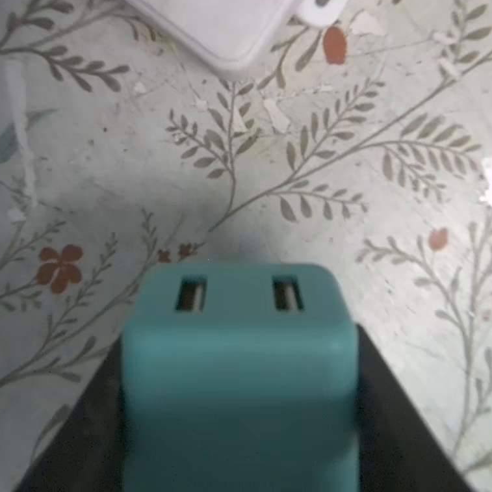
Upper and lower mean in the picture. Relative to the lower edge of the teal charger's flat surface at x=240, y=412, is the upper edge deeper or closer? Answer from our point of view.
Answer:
closer
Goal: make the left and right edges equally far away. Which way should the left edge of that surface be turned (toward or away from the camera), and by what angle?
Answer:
turn it away from the camera by 1 degree
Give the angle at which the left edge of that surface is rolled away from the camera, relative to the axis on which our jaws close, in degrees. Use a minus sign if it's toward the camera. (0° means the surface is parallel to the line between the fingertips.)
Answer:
0
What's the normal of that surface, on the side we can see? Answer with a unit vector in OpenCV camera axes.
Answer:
x=0.02, y=0.36, z=-0.93
